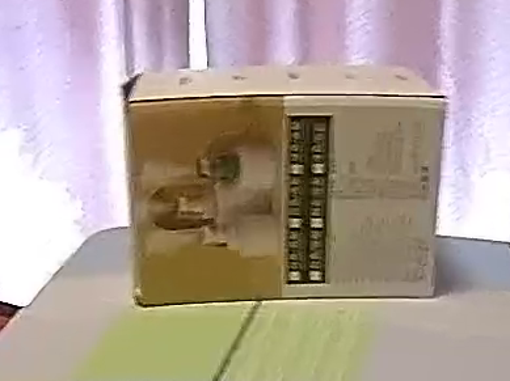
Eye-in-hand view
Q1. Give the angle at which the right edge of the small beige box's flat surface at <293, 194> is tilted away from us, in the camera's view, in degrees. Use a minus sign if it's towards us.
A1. 5

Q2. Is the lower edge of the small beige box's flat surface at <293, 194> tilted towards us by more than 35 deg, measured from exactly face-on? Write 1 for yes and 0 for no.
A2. 0

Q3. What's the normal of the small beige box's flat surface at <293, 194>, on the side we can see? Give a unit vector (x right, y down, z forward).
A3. x=0.06, y=0.24, z=-0.97

